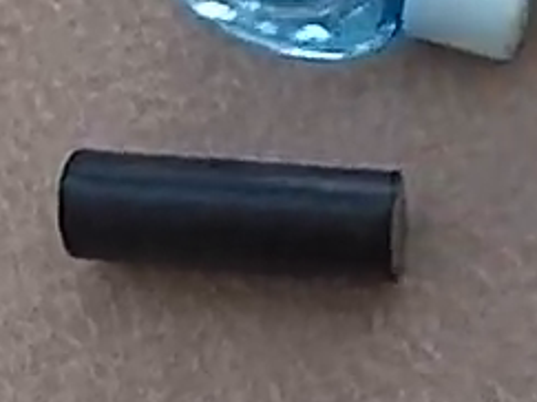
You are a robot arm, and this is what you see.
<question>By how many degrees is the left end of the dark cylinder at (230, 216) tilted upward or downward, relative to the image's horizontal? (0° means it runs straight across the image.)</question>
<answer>4 degrees upward.</answer>
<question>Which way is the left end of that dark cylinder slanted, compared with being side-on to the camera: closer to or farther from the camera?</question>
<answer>Farther from the camera.</answer>
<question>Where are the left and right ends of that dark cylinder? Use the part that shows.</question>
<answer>(58, 201) and (403, 227)</answer>
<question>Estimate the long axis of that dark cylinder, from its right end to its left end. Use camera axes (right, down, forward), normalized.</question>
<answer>(-0.97, -0.05, 0.24)</answer>
